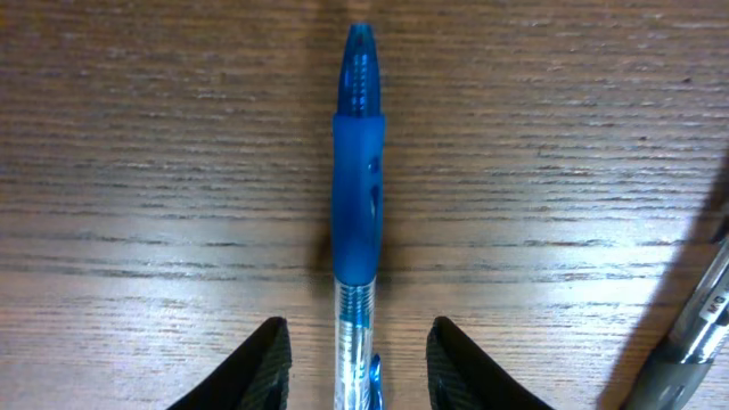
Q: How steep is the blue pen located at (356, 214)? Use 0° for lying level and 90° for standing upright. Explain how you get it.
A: Ends: upper (362, 23); lower (350, 409)
Axis, lower to upper (right, down, forward): [0.04, -0.93, -0.37]
Up: [-0.02, 0.42, -0.91]
Result: 3 degrees
